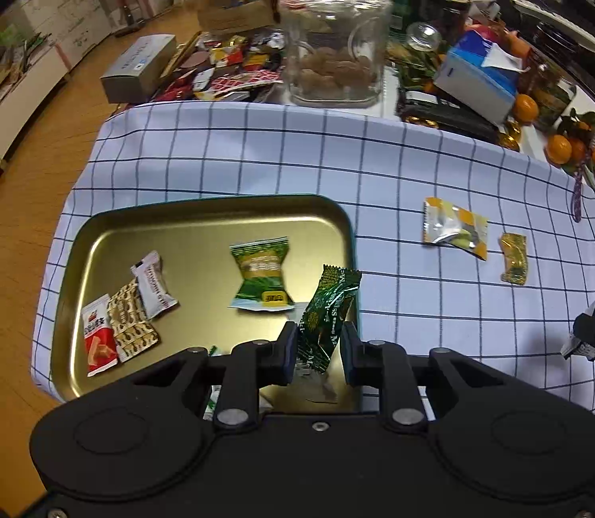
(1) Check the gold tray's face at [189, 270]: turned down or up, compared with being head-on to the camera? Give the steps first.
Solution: Normal (right, down, forward): [-0.09, -0.37, -0.93]
Result: up
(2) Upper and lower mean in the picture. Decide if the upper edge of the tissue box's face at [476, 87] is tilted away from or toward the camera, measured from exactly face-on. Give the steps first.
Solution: Normal (right, down, forward): [-0.56, 0.75, -0.35]
Result: toward
